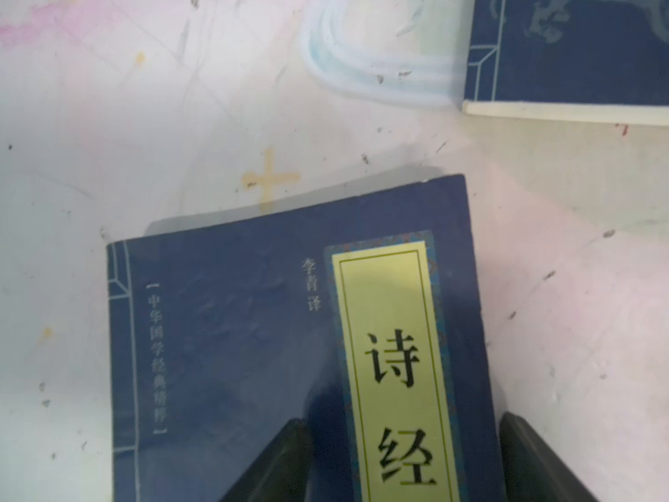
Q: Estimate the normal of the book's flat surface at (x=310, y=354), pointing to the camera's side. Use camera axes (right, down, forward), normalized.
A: x=-0.37, y=-0.04, z=-0.93
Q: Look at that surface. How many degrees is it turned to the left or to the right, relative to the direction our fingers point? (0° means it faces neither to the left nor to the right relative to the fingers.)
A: Left by 10°
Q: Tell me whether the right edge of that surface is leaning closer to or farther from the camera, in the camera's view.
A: Closer
